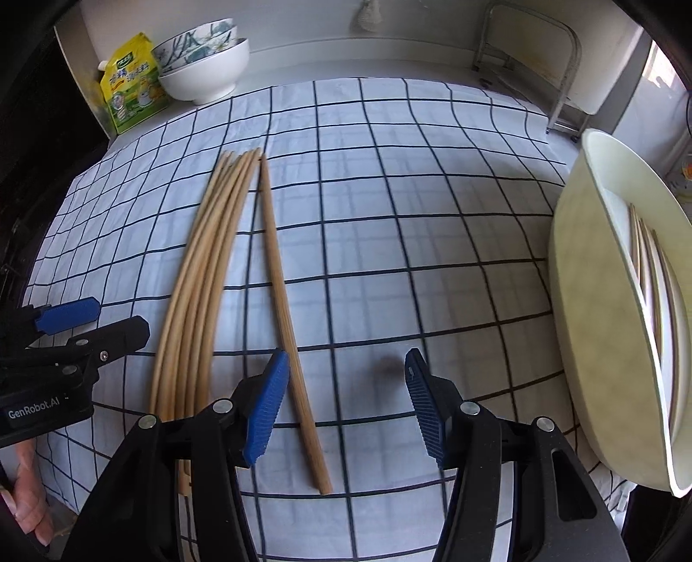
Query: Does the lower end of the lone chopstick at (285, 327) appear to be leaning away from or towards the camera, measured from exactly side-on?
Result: Towards
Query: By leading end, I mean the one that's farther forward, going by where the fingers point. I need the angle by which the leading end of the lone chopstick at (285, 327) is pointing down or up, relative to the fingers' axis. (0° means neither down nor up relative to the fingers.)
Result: 52 deg up
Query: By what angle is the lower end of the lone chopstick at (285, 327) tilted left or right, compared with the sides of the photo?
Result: 11 deg right
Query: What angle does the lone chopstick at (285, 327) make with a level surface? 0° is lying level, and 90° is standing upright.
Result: 0 deg
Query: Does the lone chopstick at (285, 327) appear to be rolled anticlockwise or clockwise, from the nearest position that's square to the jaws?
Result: Anticlockwise
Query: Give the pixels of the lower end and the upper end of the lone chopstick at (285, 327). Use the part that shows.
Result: (327, 494) and (263, 155)
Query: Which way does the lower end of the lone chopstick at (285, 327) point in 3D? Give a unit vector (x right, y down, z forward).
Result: (0.25, 0.87, -0.43)
